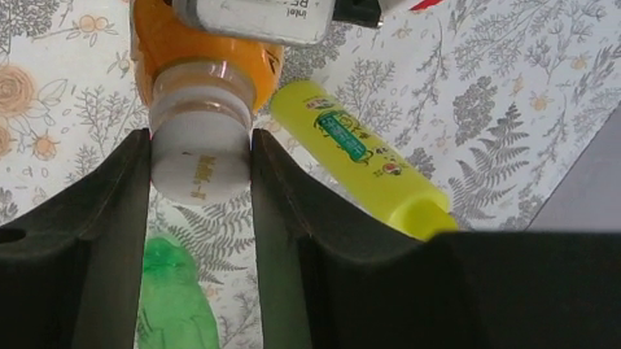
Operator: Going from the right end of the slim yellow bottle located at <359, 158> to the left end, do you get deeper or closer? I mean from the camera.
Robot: Deeper
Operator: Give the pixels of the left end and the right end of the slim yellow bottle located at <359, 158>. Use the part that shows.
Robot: <281, 87> and <446, 238>
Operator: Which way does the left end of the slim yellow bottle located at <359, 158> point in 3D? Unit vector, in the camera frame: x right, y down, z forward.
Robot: [-0.47, -0.53, 0.71]
